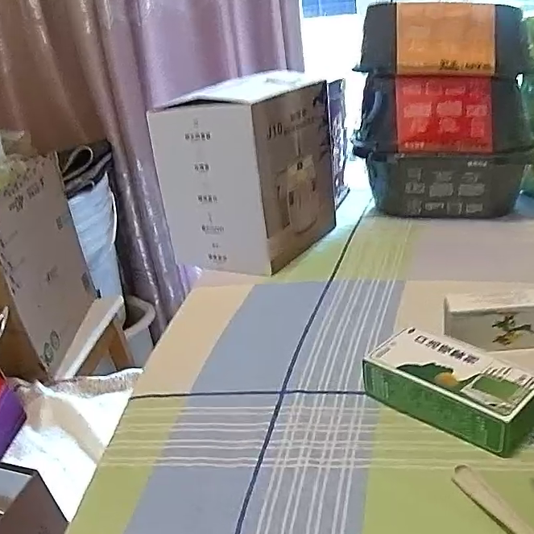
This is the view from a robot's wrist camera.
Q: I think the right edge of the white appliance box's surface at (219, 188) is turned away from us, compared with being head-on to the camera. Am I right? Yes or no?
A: no
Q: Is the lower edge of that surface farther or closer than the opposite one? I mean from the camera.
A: farther
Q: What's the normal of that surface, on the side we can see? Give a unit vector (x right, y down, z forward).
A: x=-0.54, y=0.42, z=-0.73
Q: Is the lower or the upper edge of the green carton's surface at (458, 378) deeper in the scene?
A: the upper edge
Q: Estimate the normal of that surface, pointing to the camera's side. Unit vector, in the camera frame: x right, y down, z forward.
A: x=-0.17, y=-0.88, z=-0.43
